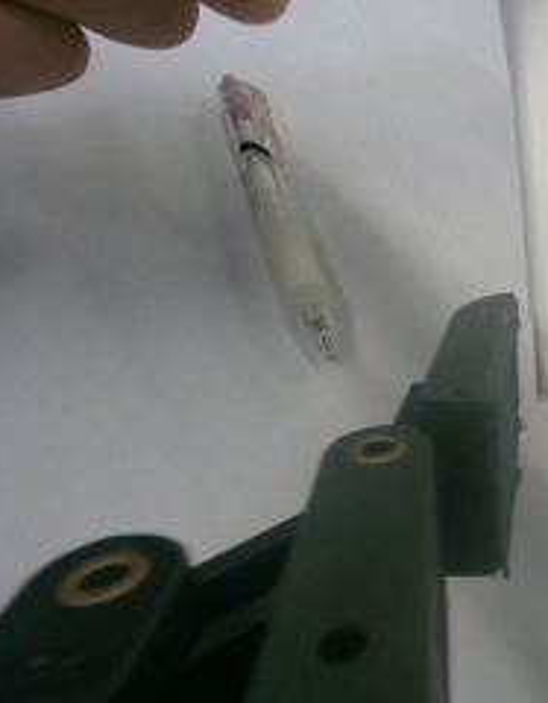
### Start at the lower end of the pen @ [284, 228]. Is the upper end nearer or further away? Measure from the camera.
Further away.

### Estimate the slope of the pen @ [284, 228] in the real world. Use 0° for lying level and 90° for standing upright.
1°.

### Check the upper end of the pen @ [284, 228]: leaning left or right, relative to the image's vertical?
Left.

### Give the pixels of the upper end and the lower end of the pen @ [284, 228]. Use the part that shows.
[233, 76] and [330, 363]

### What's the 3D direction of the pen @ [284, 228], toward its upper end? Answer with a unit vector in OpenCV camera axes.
x=-0.19, y=-0.72, z=0.67

